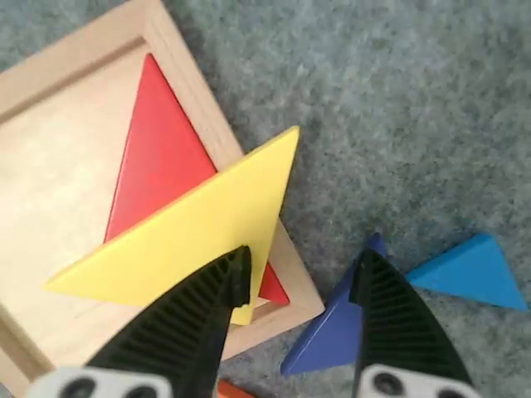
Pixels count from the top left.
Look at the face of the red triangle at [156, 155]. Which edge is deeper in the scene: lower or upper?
Lower

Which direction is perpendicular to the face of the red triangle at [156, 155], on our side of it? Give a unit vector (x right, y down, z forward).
(-0.01, 0.25, -0.97)

